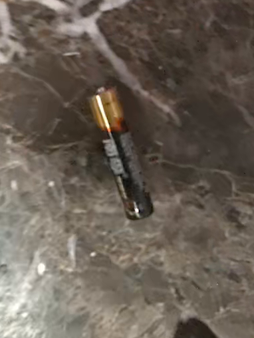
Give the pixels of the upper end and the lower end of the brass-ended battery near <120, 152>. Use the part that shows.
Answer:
<100, 88> and <141, 218>
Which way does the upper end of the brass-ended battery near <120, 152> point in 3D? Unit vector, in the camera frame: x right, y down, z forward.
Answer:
x=-0.29, y=-0.90, z=-0.33
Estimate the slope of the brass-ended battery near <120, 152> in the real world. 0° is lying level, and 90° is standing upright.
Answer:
3 degrees.
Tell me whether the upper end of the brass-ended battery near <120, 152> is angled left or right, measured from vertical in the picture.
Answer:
Left.
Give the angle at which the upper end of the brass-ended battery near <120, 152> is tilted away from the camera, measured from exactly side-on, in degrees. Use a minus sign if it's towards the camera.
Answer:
-18
